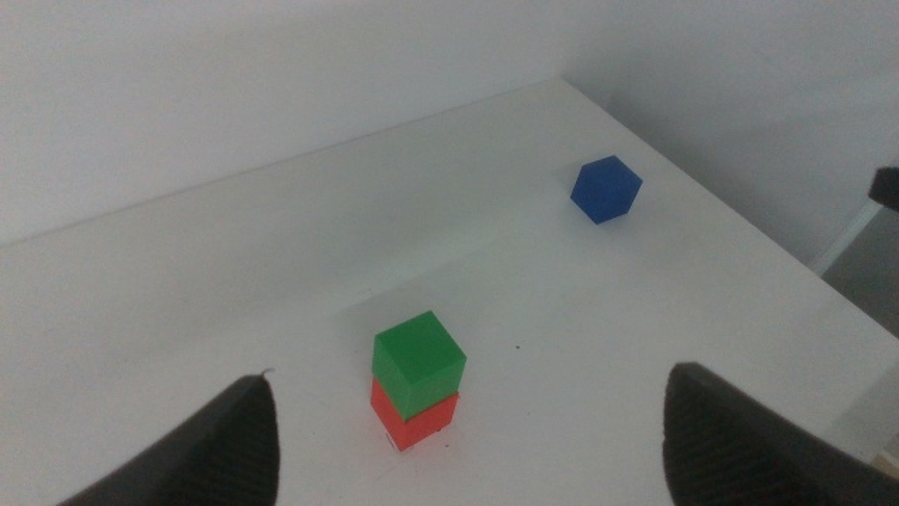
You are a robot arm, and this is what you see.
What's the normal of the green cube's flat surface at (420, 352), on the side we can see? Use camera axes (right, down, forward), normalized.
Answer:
[0.06, -0.63, -0.78]
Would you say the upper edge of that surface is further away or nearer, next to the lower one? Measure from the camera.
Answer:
Further away
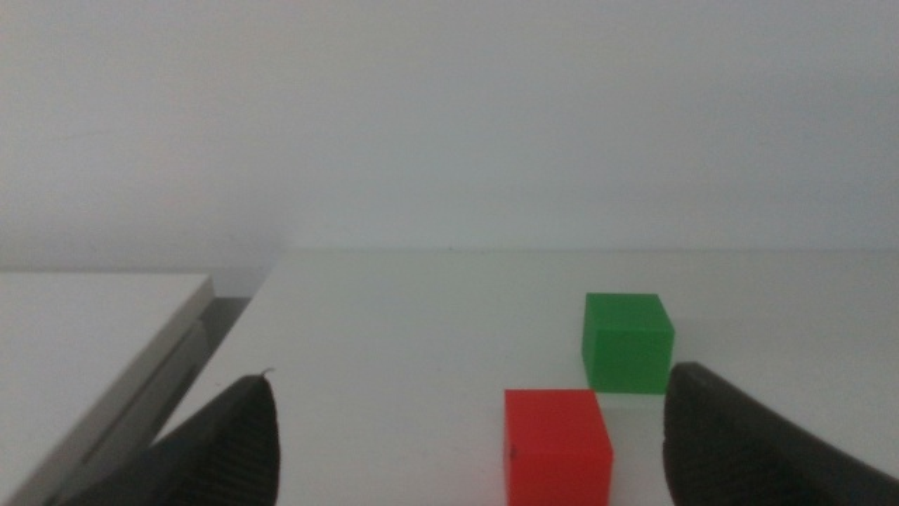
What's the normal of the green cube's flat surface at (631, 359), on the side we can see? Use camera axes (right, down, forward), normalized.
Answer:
[-0.11, 0.37, -0.92]
